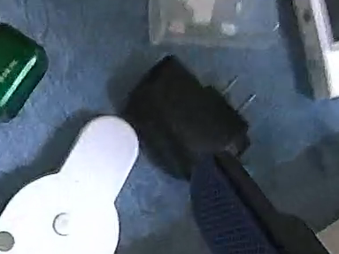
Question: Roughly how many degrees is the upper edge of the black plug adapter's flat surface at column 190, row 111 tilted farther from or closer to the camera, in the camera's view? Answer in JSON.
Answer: {"direction": "farther", "degrees": 5}

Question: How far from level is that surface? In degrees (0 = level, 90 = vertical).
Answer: 5°.

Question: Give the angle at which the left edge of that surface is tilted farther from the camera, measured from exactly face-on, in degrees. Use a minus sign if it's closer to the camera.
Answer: -12

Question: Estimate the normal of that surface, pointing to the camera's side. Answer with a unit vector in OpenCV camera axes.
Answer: (0.18, -0.06, -0.98)

